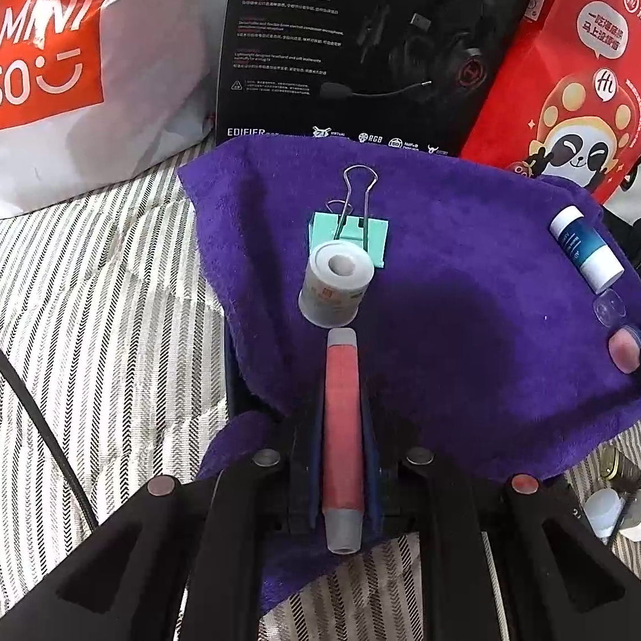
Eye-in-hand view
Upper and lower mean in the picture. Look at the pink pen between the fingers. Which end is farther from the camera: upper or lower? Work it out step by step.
Ends: lower [344, 554]; upper [340, 328]
Axis, upper to lower (right, down, forward): (-0.04, 0.64, -0.77)
Result: Upper.
